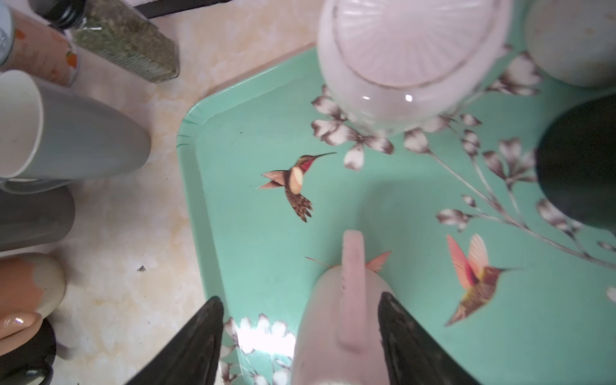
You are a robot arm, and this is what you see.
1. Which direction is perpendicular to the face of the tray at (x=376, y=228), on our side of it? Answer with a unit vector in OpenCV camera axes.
x=-0.22, y=0.02, z=-0.97
